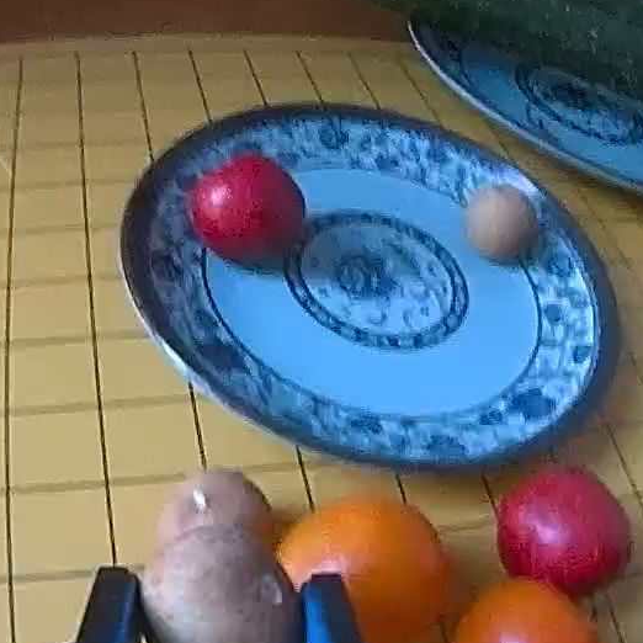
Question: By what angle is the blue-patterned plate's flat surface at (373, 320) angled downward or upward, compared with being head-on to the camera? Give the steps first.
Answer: Normal (right, down, forward): [0.20, -0.66, -0.73]
Result: 43° up

